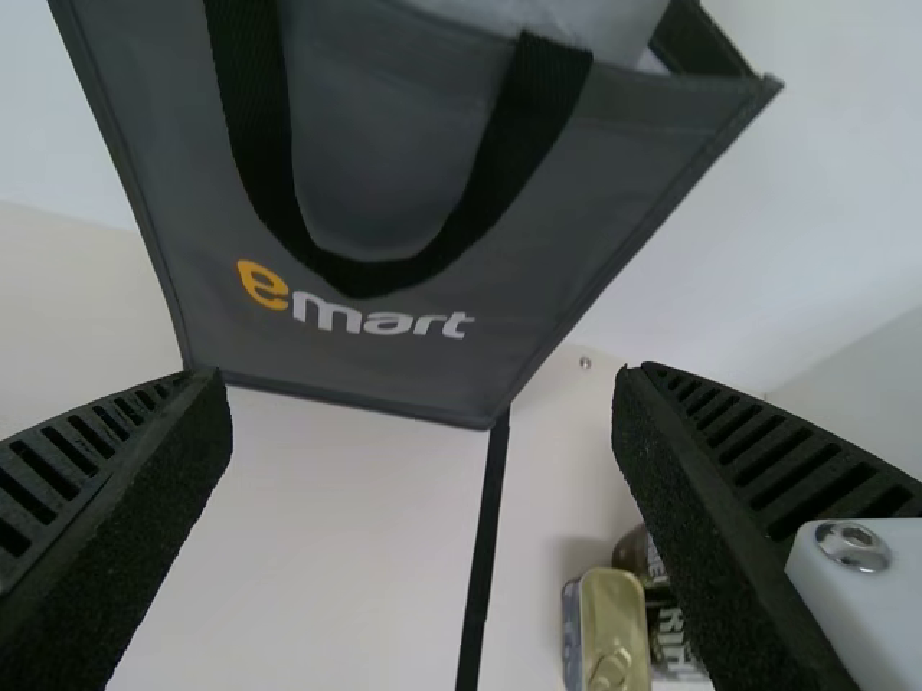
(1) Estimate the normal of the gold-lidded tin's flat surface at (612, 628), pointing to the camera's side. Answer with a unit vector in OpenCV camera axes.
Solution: x=0.18, y=-0.47, z=-0.87
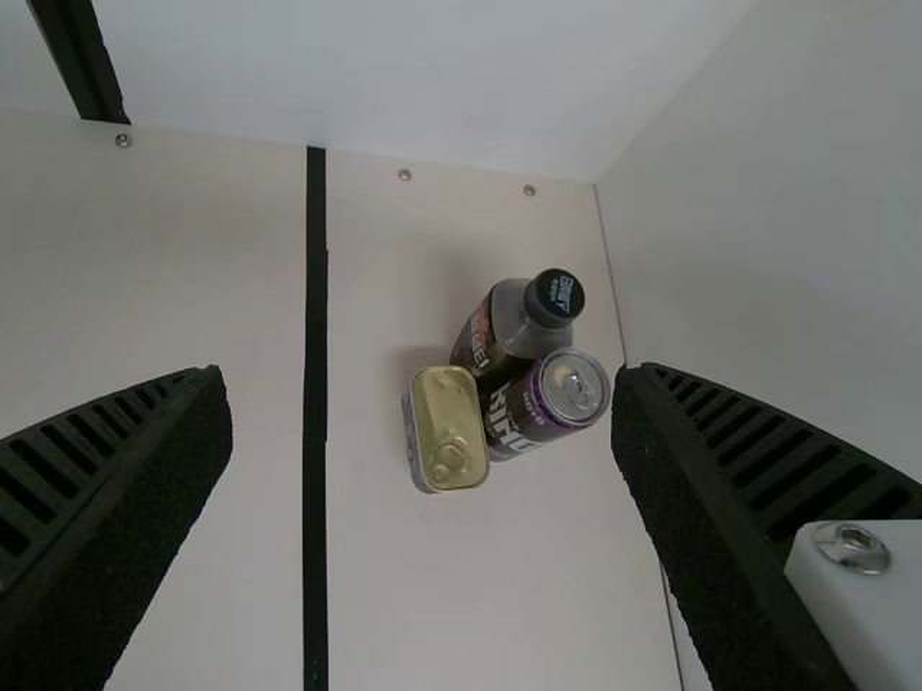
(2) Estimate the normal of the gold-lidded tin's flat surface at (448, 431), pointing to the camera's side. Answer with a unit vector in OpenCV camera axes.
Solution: x=0.24, y=-0.30, z=-0.92
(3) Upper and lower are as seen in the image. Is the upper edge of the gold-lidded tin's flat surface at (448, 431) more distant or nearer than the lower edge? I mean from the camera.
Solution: more distant
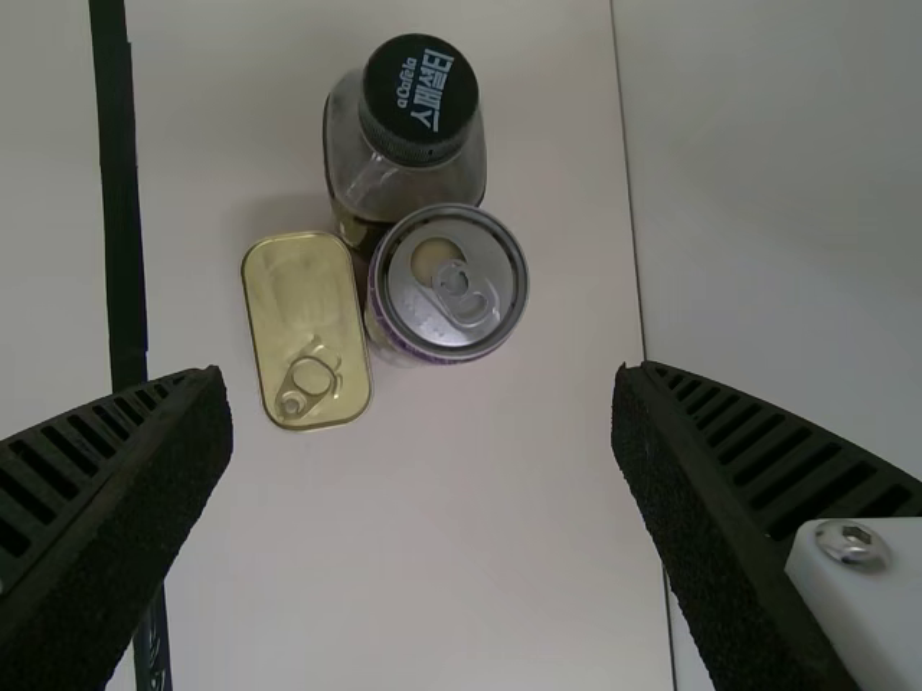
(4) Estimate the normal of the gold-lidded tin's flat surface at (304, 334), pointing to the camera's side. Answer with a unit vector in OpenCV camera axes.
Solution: x=0.13, y=-0.01, z=-0.99
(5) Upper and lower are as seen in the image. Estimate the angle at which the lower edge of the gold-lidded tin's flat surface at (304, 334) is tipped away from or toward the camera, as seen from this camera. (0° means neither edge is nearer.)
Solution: 2° toward
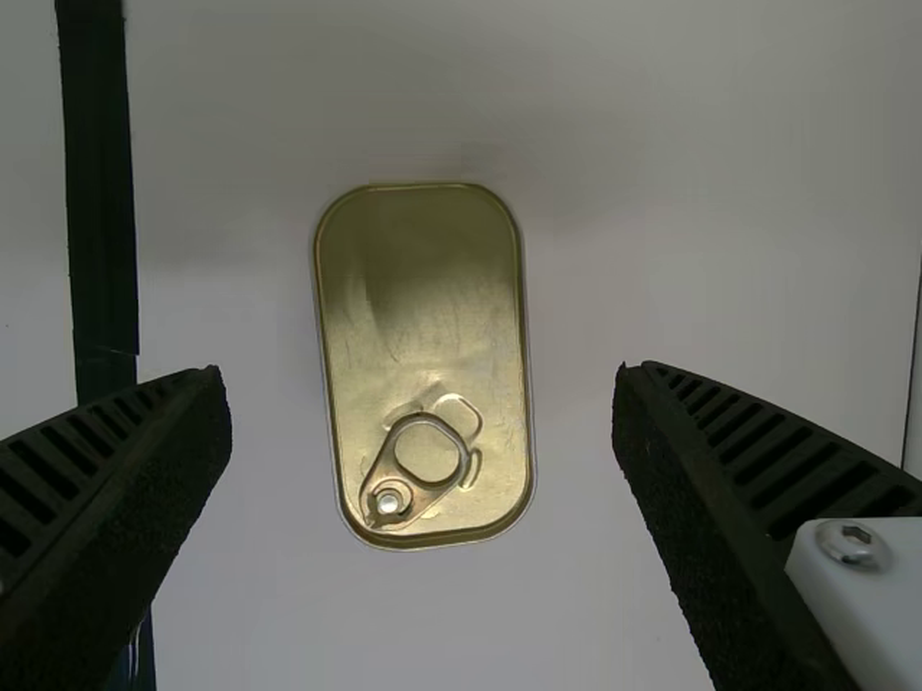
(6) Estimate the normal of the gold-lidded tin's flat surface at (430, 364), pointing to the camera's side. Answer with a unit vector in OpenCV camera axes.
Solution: x=0.10, y=0.14, z=-0.98
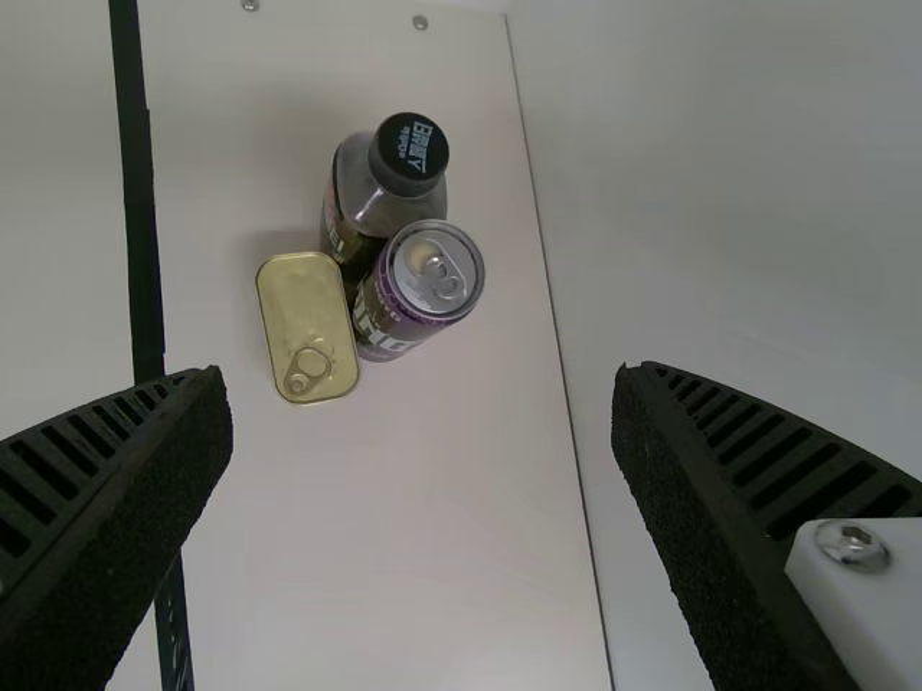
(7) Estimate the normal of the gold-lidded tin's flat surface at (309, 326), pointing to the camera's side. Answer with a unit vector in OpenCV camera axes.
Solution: x=0.30, y=-0.13, z=-0.95
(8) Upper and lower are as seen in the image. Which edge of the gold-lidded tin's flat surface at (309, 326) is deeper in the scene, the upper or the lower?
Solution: upper
